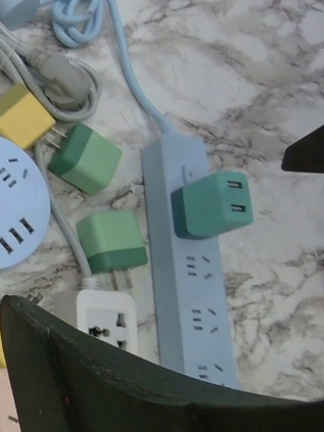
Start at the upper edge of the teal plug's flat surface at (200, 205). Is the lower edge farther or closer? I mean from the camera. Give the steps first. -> Normal (right, down, forward): (-0.76, -0.11, -0.65)
Result: Closer.
